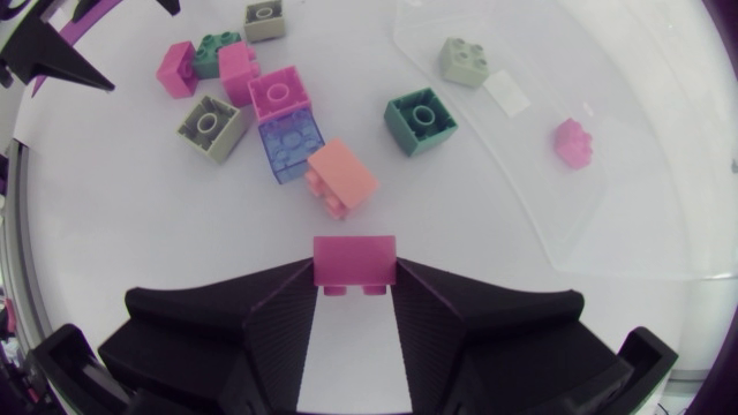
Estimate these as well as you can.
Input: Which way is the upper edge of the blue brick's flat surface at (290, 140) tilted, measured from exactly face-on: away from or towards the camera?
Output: Away.
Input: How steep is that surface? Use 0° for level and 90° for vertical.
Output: 1°.
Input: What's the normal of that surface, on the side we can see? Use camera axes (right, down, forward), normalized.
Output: [0.13, -0.20, -0.97]
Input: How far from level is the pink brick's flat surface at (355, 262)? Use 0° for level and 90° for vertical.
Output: 10°.
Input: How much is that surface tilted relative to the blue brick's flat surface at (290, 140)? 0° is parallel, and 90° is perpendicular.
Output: 9°.
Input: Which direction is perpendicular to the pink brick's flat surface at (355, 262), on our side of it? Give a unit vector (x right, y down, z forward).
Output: [0.01, -0.11, -0.99]
